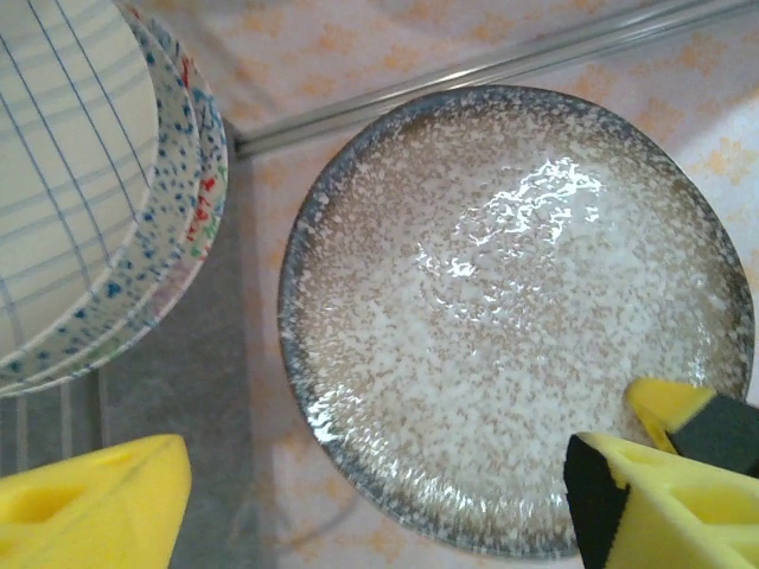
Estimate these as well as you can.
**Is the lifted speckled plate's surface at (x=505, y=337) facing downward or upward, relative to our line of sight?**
Upward.

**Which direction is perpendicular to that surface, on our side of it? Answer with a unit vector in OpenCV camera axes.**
x=-0.02, y=-0.25, z=-0.97

